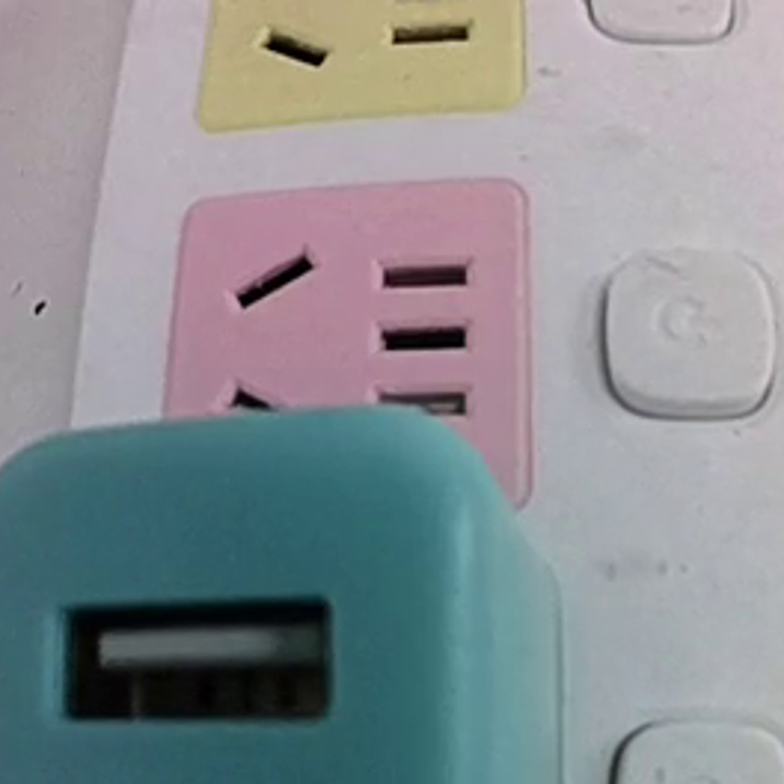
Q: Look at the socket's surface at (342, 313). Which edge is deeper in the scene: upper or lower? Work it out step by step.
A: Normal (right, down, forward): x=-0.22, y=-0.32, z=-0.92
Result: upper
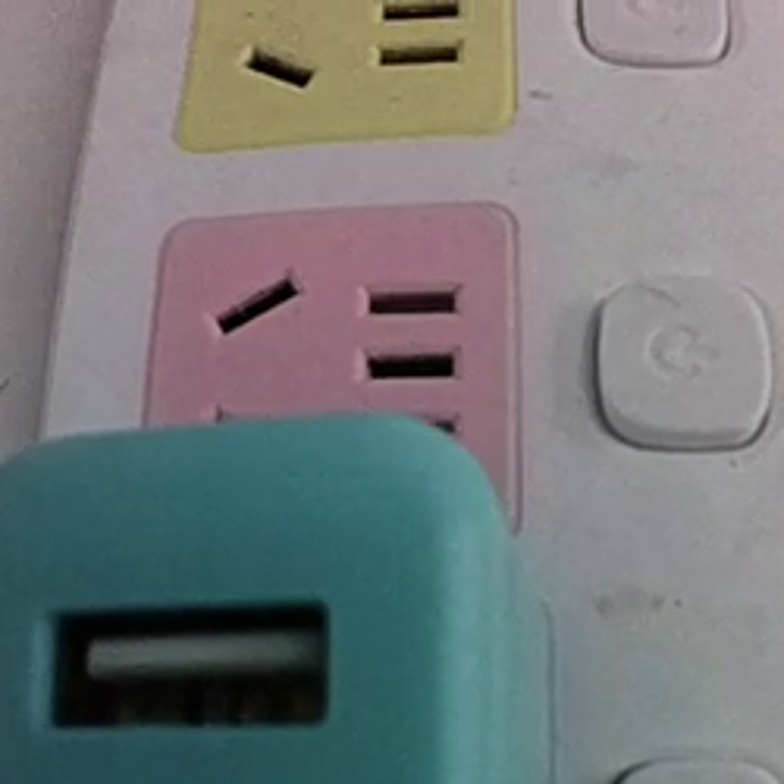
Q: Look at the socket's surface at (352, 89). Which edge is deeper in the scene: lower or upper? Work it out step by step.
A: Normal (right, down, forward): x=-0.09, y=-0.37, z=-0.92
Result: upper
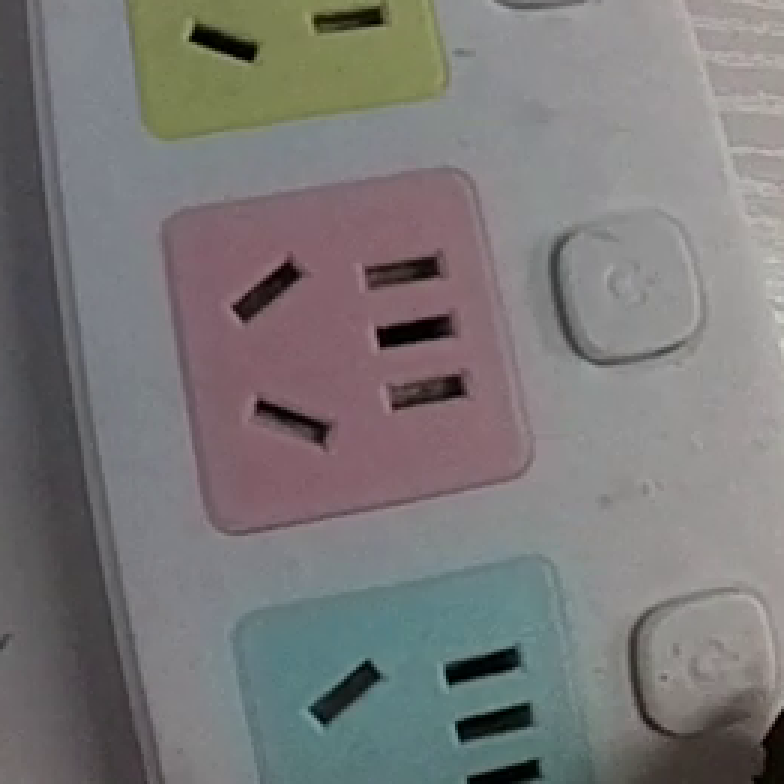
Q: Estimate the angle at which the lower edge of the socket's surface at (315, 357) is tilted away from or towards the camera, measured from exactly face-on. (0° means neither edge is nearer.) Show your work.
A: Normal (right, down, forward): x=0.13, y=-0.07, z=-0.99
Result: towards by 6 degrees
